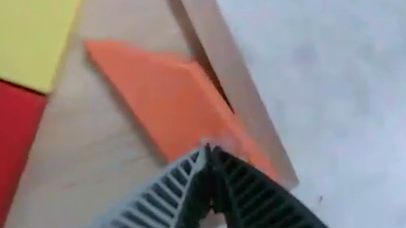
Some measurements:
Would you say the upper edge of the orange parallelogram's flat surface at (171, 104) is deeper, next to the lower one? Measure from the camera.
No
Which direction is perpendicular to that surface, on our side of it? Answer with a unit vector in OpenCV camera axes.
[0.00, 0.23, -0.97]
